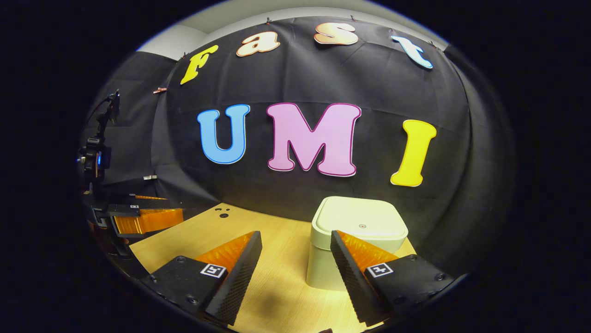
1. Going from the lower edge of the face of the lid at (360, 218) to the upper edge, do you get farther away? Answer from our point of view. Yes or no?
Yes
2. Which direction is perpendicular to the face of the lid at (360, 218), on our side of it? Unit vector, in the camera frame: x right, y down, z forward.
x=0.04, y=-0.99, z=-0.17
